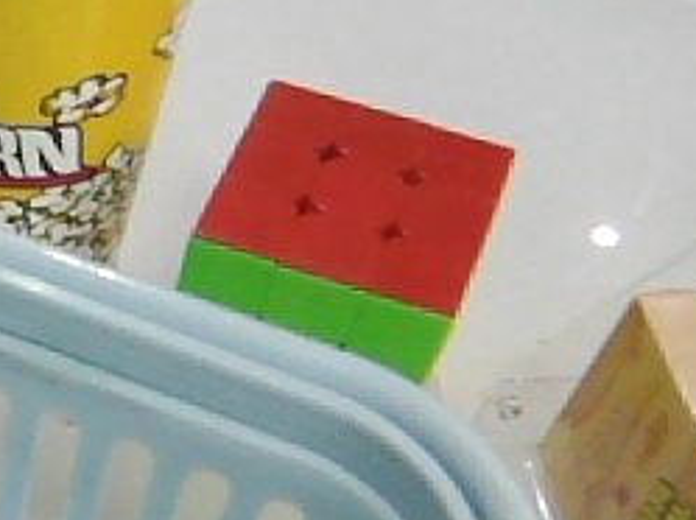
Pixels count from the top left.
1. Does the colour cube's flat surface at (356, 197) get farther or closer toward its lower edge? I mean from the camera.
closer
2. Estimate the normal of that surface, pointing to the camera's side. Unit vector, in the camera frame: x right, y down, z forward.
x=0.26, y=-0.71, z=-0.66
